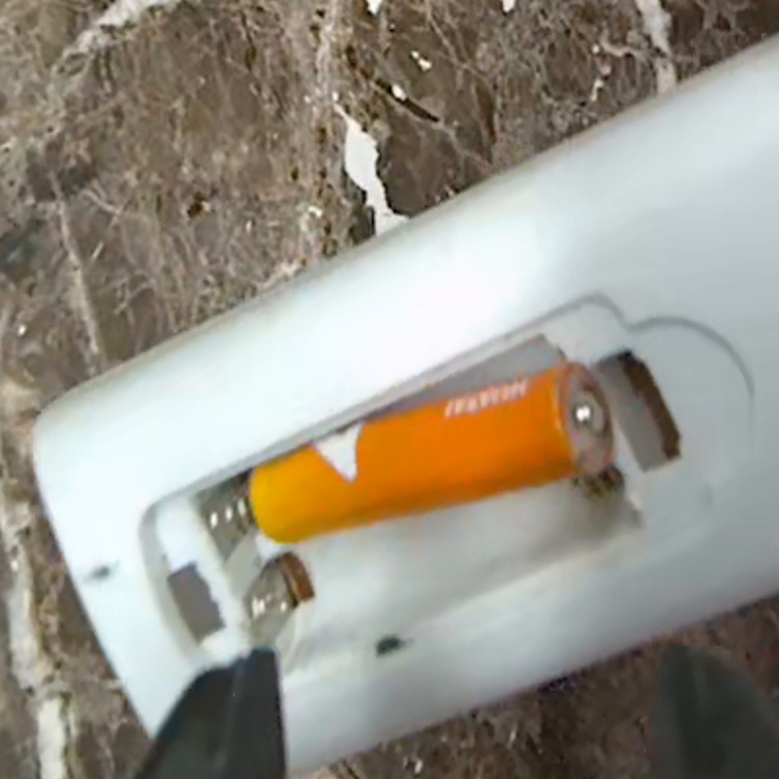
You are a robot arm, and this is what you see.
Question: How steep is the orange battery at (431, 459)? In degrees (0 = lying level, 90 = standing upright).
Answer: 42°

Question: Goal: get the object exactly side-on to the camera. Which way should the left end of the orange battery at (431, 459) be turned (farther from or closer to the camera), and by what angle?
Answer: turn it 27° closer to the camera

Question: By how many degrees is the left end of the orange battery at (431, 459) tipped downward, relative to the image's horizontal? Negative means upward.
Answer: 17

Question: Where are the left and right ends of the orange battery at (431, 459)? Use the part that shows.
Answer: (249, 515) and (609, 405)

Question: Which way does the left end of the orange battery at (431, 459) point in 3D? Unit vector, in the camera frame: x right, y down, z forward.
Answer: [-0.85, 0.25, 0.46]

